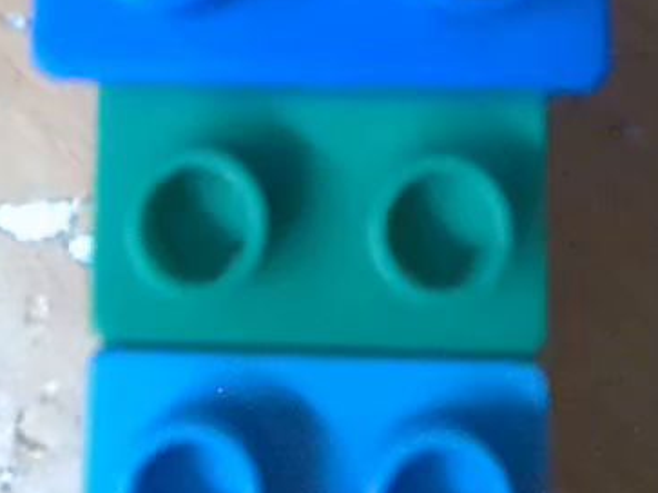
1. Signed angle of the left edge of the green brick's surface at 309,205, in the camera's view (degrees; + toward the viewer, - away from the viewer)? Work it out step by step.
Normal (right, down, forward): x=0.02, y=0.13, z=-0.99
Result: 0
